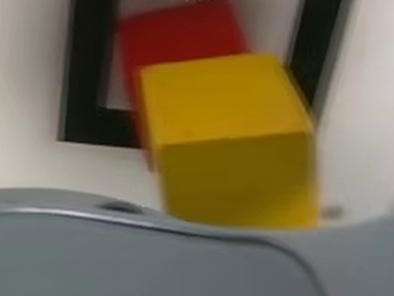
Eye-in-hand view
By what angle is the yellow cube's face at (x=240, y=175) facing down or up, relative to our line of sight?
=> down by 35 deg
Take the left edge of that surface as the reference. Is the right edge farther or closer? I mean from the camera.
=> farther
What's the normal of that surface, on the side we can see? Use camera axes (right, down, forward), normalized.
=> x=0.16, y=0.53, z=-0.83
